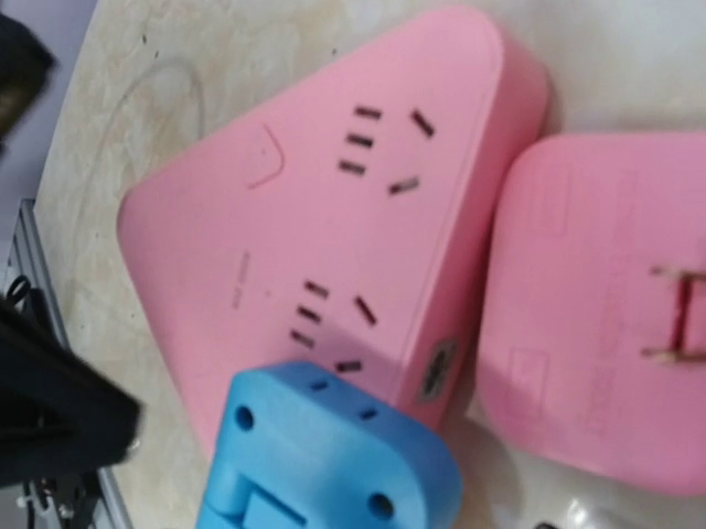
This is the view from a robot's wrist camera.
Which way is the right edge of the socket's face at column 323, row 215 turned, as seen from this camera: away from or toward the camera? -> Toward.
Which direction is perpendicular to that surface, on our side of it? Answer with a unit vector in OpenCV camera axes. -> [-0.57, -0.02, -0.82]
